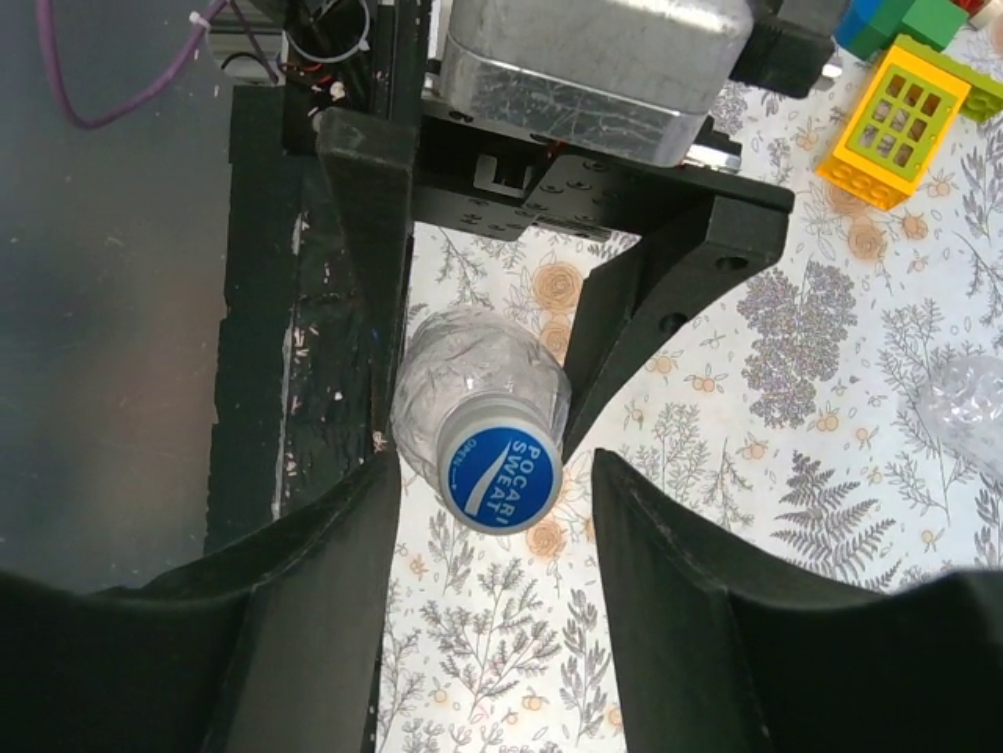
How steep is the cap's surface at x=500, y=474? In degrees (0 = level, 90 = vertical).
13°.
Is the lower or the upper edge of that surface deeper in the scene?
Lower.
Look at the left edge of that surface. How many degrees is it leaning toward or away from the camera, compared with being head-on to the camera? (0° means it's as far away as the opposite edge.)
Toward by 5°.
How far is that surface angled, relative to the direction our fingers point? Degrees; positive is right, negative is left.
7
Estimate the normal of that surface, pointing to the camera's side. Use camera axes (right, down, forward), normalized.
x=0.08, y=0.12, z=-0.99
